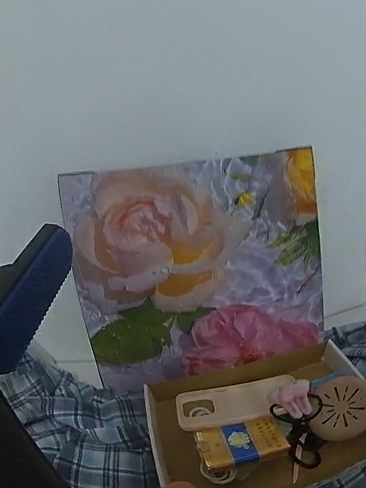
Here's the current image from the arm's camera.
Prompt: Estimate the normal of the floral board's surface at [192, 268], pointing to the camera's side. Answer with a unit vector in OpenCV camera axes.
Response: (0.03, 0.24, -0.97)

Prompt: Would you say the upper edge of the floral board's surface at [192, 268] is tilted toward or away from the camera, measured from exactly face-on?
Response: toward

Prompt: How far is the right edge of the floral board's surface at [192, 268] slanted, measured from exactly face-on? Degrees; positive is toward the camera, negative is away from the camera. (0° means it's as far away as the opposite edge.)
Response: -3

